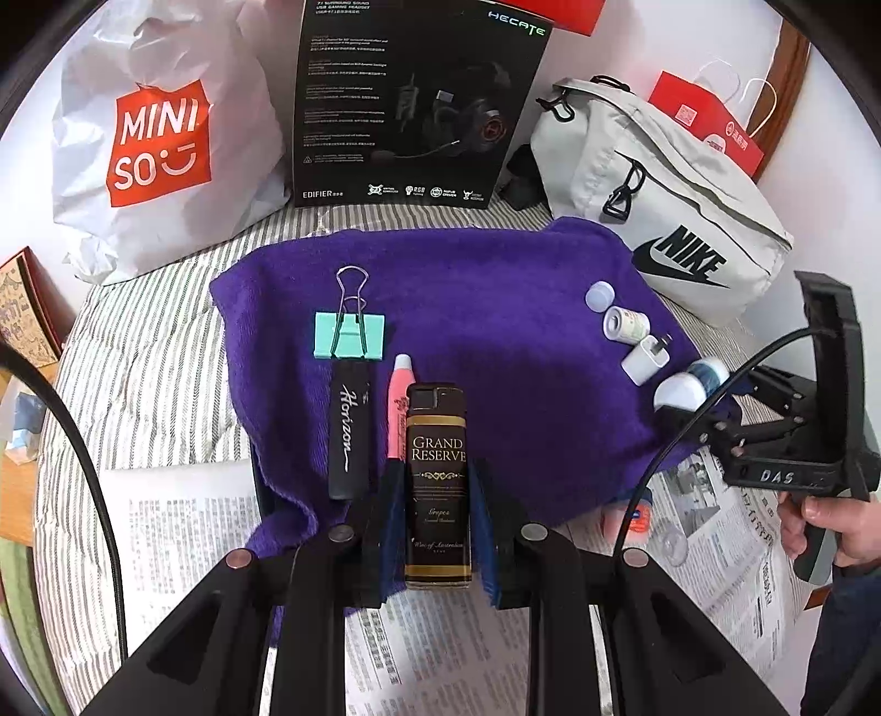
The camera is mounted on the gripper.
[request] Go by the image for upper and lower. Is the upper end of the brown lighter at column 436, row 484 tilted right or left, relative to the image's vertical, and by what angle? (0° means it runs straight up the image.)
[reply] 2 degrees left
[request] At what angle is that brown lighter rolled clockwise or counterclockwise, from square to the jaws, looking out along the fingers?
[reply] 3 degrees counterclockwise
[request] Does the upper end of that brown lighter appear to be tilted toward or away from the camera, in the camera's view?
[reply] away
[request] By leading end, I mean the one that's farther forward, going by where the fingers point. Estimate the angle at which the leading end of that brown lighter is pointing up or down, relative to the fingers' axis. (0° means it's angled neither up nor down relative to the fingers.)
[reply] 47 degrees up
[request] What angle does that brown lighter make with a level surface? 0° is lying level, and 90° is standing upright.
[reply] 4 degrees
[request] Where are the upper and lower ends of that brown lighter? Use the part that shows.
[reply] column 432, row 381 and column 440, row 586
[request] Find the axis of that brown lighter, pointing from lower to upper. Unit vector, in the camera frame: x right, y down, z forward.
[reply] (-0.05, -0.85, 0.52)
